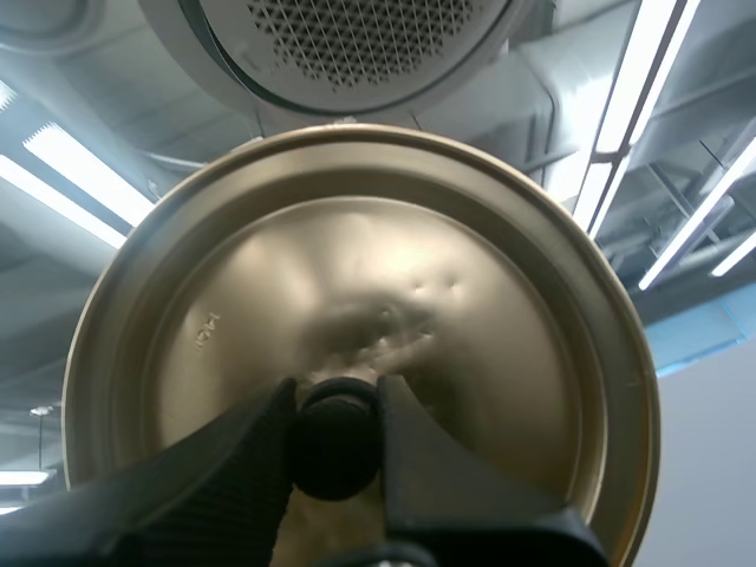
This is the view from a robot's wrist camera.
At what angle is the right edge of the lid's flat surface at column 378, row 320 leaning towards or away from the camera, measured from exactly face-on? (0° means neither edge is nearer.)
5° towards the camera
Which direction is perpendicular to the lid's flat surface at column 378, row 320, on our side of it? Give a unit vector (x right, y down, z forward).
x=-0.09, y=-0.01, z=-1.00
